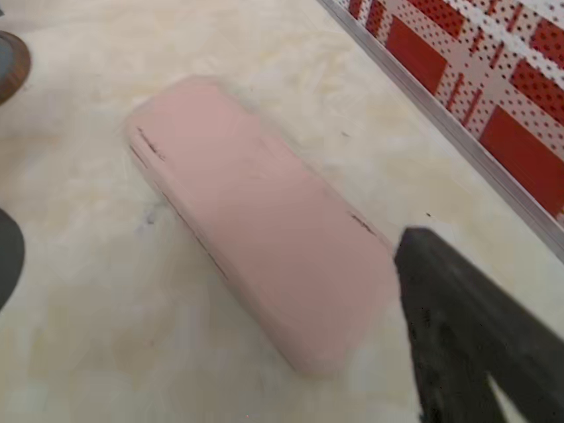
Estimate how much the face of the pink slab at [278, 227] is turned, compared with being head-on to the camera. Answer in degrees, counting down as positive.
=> -27
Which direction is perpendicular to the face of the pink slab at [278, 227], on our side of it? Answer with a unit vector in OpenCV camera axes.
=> [0.09, -0.48, -0.87]
